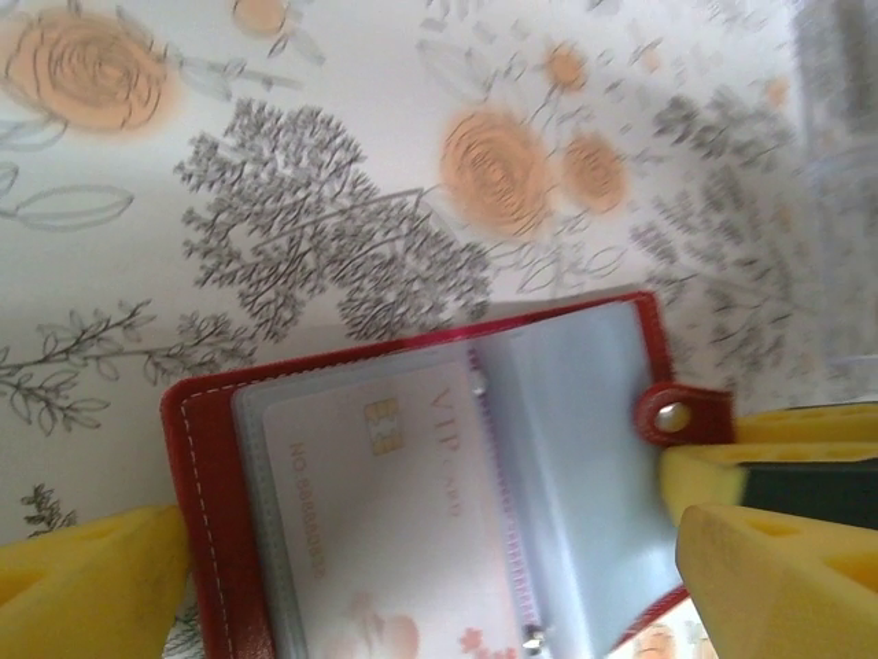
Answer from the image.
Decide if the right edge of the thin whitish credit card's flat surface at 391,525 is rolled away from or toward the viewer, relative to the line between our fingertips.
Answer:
away
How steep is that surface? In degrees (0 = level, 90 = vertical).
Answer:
2°
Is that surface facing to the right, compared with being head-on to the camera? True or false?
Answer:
true
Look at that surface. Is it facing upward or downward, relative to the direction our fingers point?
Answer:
up
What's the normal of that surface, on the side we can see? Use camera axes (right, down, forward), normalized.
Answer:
(0.51, -0.12, -0.85)
